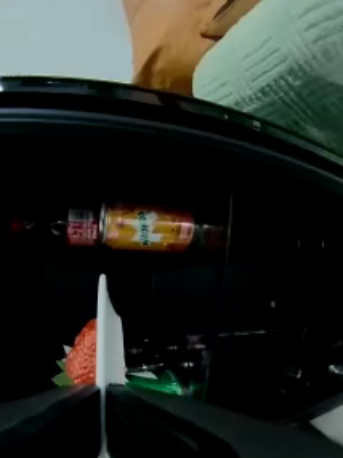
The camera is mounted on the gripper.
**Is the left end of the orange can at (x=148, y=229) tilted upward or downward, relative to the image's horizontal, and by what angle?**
up by 5°

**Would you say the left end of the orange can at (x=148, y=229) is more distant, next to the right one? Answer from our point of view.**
nope

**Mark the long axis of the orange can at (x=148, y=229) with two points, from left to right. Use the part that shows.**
(x=102, y=225) and (x=194, y=233)

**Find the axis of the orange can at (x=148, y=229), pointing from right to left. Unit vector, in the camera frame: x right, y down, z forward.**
x=-0.93, y=-0.10, z=-0.36

